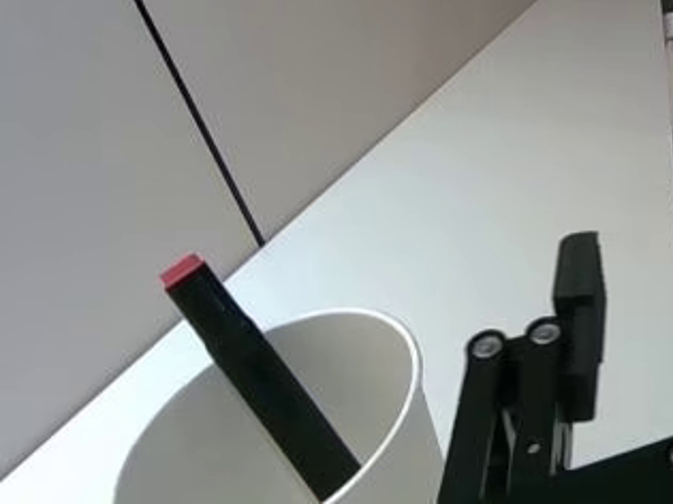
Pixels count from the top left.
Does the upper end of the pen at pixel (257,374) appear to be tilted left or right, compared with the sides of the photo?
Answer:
left
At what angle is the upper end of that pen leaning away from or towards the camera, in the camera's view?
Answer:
towards the camera by 6°
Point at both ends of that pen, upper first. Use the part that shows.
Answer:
(175,264) and (341,486)
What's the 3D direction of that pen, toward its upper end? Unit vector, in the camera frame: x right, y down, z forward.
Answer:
x=-0.59, y=-0.80, z=-0.06
